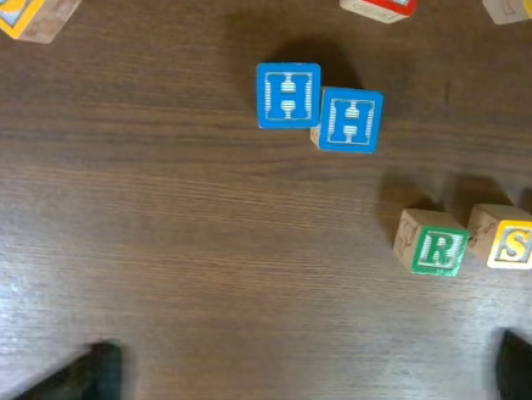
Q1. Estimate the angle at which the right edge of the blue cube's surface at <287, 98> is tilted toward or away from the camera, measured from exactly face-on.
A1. Away by 5 deg

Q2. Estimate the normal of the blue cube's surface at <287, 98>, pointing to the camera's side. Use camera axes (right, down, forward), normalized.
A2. (0.03, 0.31, -0.95)

